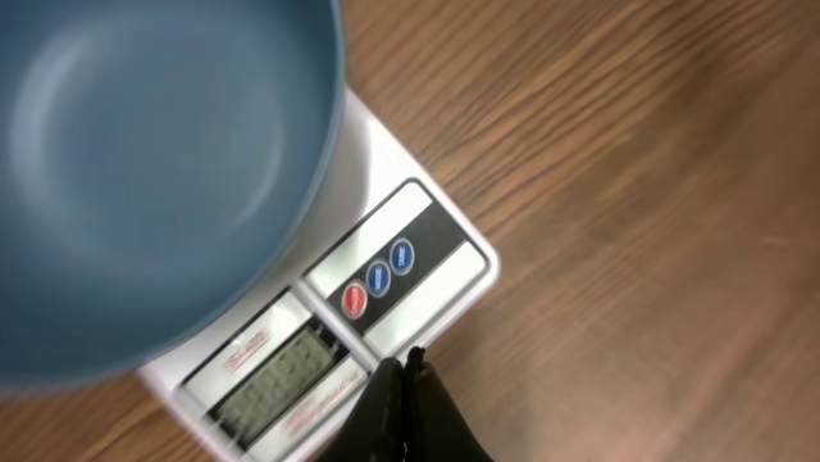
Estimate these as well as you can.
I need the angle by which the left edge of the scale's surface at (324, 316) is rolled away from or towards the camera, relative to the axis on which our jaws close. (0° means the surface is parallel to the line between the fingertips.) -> 5 degrees towards.
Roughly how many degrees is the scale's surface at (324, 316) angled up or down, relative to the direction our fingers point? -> 26 degrees up.
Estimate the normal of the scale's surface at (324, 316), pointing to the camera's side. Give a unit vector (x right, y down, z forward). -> [0.08, -0.01, -1.00]
